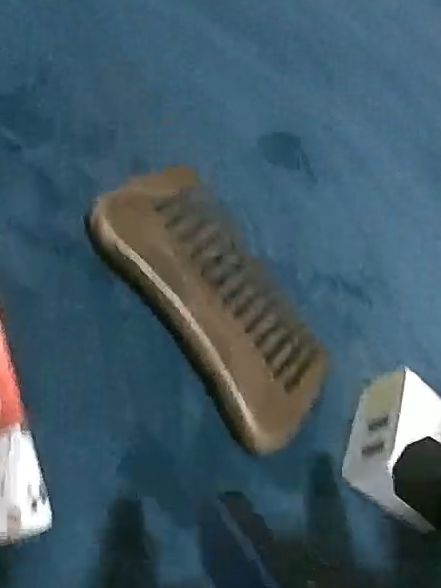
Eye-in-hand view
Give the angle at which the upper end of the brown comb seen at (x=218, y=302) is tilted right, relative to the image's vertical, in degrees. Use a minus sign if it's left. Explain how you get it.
Ends: upper (x=124, y=177); lower (x=303, y=431)
Result: -35

